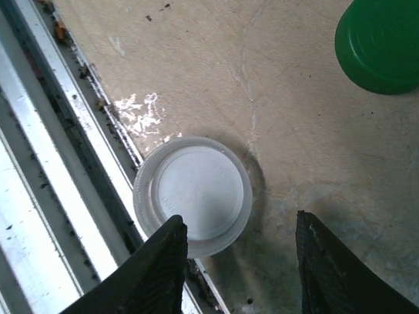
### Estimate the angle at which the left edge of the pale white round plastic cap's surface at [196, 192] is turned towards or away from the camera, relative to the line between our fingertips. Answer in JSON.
{"direction": "away", "degrees": 2}

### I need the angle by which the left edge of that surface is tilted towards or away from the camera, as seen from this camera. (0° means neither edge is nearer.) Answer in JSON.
{"direction": "away", "degrees": 11}

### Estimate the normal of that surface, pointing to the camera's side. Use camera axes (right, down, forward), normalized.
x=-0.15, y=0.02, z=-0.99

